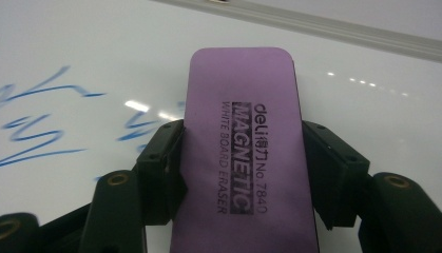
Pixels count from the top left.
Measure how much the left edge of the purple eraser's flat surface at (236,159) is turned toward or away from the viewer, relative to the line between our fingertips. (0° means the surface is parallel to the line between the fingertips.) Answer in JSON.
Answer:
{"direction": "away", "degrees": 3}
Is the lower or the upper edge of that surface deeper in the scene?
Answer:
the upper edge
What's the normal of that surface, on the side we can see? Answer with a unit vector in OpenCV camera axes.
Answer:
(-0.04, -0.35, -0.94)
